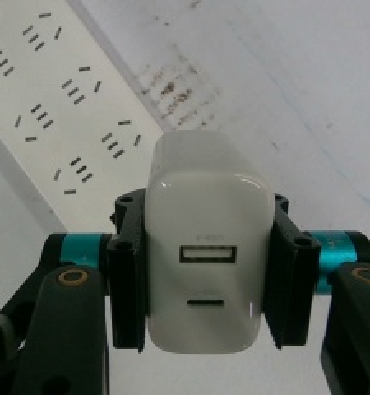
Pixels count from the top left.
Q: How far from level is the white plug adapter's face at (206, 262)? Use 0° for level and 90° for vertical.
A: 16°
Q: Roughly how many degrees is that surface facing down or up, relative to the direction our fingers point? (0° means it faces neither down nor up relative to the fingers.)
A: 0°
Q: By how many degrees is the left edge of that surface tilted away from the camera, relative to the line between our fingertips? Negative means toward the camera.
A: -1
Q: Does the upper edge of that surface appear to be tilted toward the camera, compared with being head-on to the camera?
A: Yes
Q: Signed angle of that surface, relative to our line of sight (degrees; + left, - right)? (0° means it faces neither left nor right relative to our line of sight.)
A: -9
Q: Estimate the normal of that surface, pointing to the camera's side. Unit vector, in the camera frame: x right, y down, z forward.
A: x=0.08, y=0.31, z=-0.95
